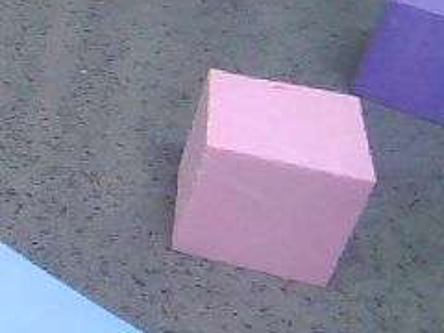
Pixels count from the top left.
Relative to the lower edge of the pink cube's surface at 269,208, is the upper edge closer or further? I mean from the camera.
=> closer
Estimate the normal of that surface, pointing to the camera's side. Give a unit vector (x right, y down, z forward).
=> (-0.03, 0.60, -0.80)
